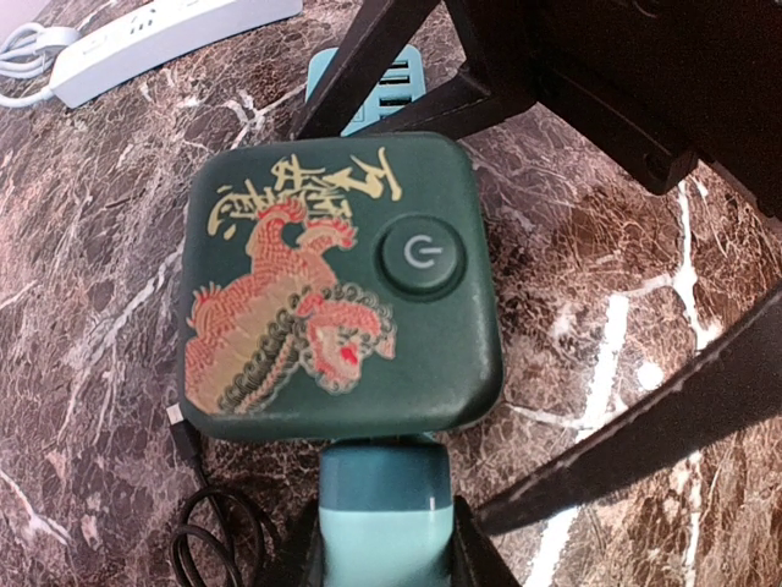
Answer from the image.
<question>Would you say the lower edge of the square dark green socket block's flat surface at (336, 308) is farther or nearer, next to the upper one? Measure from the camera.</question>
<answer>nearer</answer>
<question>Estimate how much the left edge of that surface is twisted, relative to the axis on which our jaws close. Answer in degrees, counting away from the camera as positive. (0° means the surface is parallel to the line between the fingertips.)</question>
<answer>-1</answer>
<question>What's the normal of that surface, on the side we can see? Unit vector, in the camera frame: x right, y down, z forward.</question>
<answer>x=0.02, y=-0.28, z=-0.96</answer>
